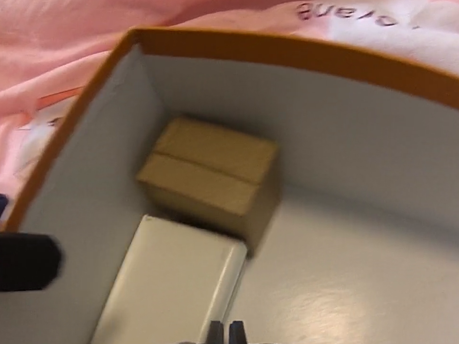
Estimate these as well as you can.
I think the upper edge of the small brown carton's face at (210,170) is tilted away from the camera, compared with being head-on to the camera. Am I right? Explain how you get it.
Normal (right, down, forward): [-0.14, -0.47, -0.87]
Result: yep
